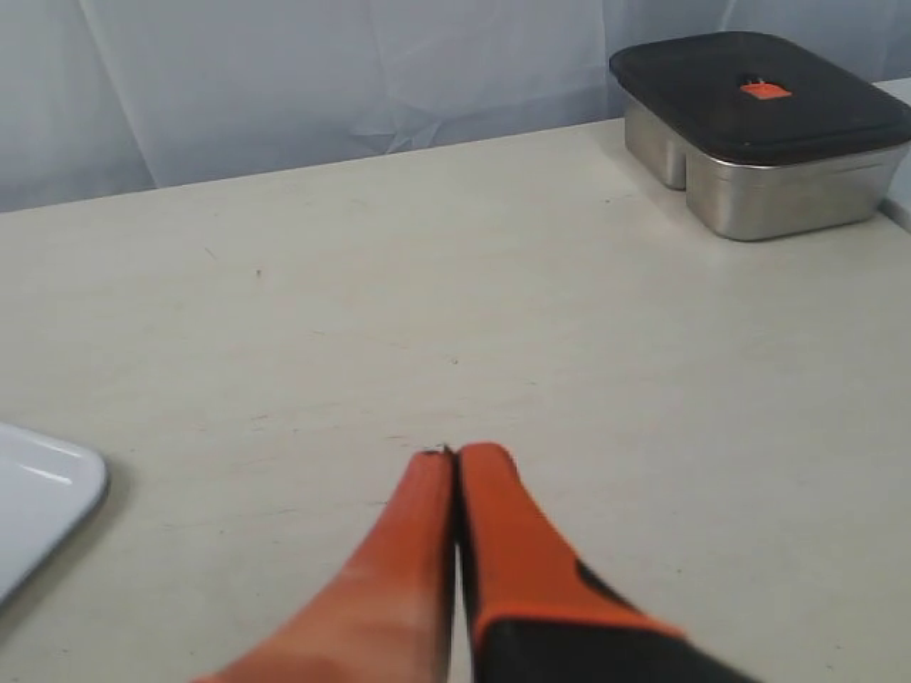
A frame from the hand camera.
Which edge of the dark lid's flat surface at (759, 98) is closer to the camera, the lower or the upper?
The lower edge
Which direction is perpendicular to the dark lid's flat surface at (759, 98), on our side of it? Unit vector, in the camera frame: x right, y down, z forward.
x=-0.09, y=-0.77, z=-0.63
